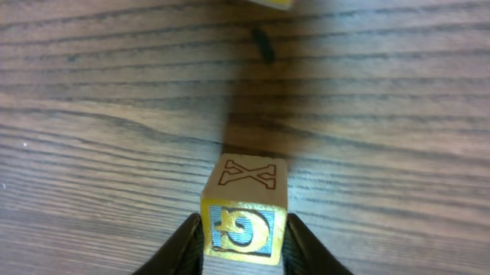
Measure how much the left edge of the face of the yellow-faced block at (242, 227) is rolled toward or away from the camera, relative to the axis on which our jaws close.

away from the camera by 7°

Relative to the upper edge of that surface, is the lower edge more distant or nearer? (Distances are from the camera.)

more distant

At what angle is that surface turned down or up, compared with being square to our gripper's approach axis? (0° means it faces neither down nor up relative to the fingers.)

up by 3°

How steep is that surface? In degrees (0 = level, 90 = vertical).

3°

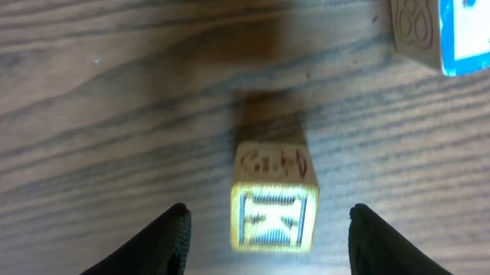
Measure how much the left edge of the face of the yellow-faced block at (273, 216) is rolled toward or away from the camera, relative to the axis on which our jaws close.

toward the camera by 1°

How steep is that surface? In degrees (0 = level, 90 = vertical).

4°

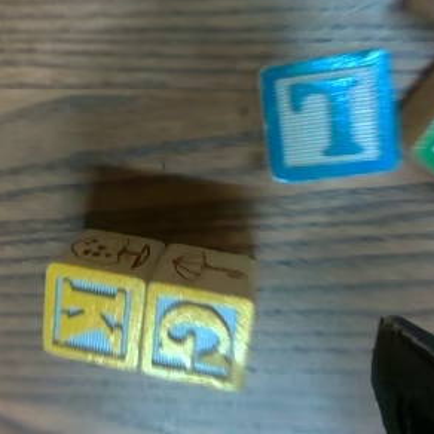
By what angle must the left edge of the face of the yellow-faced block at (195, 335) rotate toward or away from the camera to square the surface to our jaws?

turn it toward the camera by 10°

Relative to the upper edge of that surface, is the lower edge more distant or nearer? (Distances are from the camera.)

more distant

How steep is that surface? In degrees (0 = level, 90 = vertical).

1°

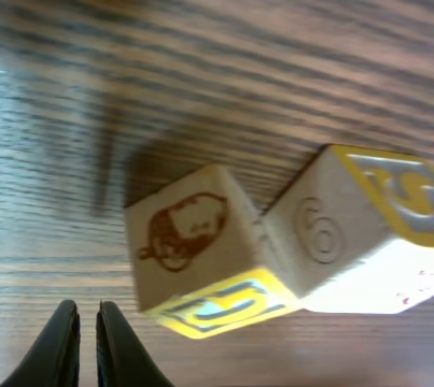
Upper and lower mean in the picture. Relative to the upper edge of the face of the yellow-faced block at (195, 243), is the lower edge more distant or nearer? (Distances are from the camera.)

nearer

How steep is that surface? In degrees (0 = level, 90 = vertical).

85°

